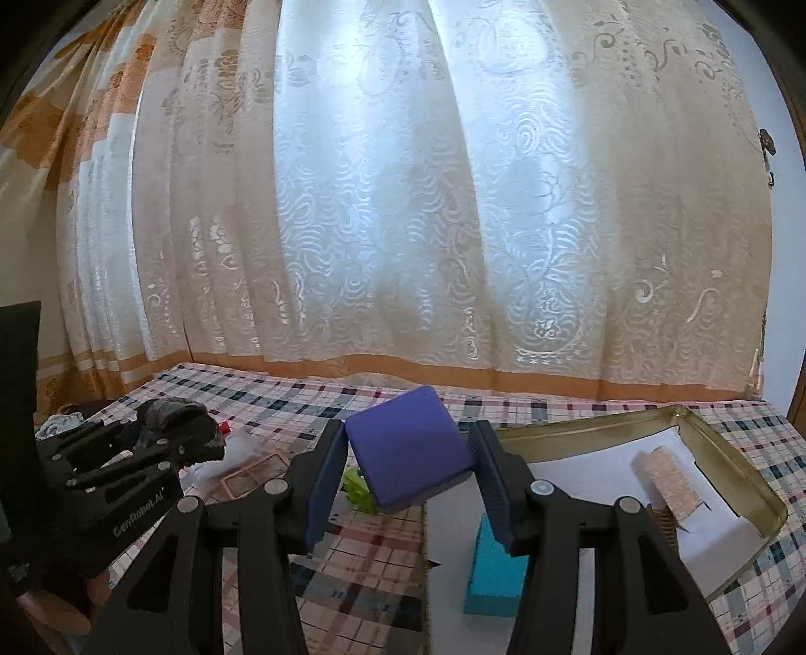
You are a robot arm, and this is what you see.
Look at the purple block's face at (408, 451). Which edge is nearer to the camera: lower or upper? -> Lower.
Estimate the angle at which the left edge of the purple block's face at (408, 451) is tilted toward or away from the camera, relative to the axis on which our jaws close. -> 3 degrees away.
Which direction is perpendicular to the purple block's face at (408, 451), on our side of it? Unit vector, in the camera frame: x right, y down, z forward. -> (-0.06, -0.70, -0.71)
